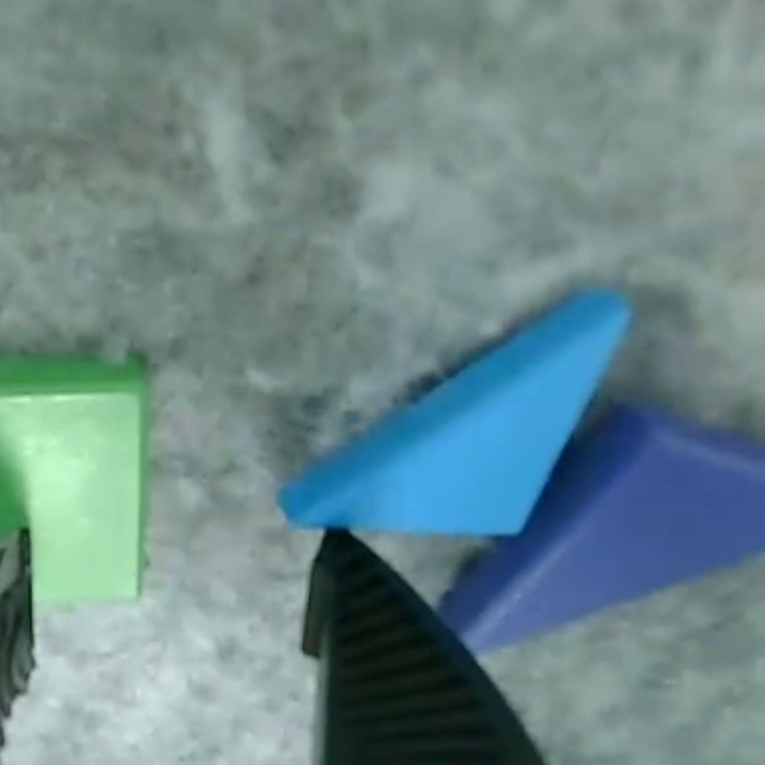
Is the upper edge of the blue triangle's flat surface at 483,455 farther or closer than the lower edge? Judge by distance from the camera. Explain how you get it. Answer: Normal (right, down, forward): x=0.36, y=0.53, z=-0.77
Result: Closer
